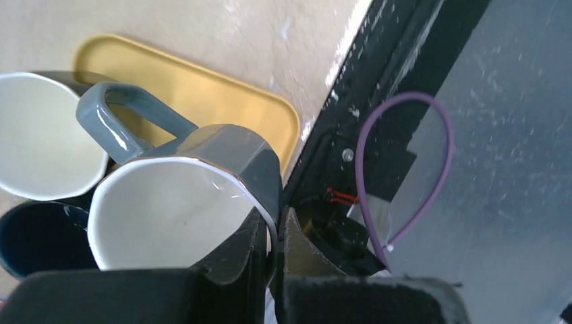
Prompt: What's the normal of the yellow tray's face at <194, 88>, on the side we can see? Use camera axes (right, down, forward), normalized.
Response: [0.12, 0.31, -0.94]

